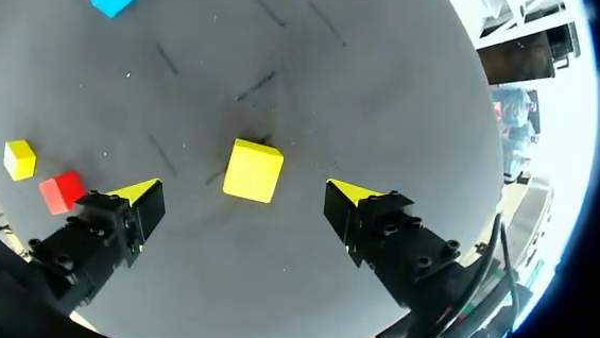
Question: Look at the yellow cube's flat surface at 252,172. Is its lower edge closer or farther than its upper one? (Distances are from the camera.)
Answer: Farther

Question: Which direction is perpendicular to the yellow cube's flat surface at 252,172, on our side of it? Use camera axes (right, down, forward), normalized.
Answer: x=0.22, y=0.26, z=-0.94

